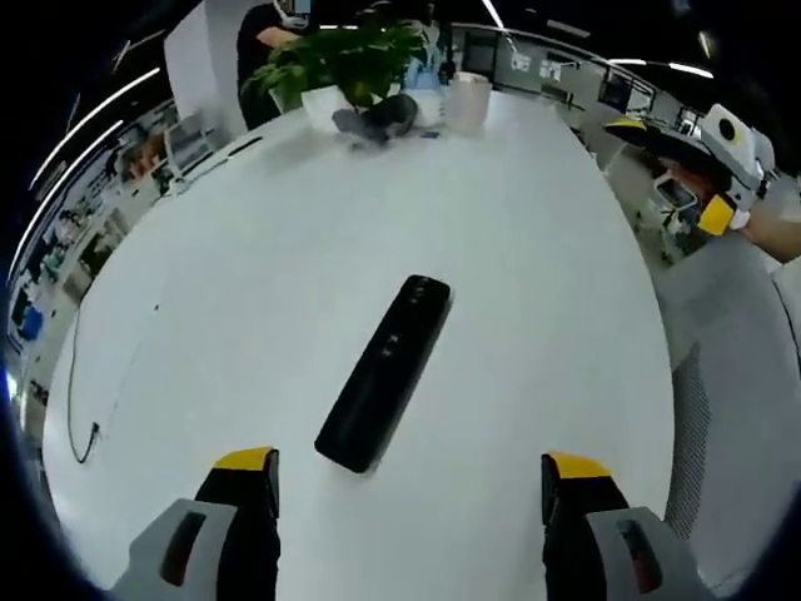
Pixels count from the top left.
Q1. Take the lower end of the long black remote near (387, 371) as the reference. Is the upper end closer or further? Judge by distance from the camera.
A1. Further

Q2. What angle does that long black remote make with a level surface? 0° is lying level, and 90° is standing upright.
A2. 0°

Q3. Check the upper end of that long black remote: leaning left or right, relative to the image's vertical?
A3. Right

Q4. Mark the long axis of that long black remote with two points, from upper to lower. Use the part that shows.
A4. (436, 279) and (338, 463)

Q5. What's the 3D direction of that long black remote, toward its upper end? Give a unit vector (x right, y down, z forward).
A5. [0.44, -0.74, 0.51]

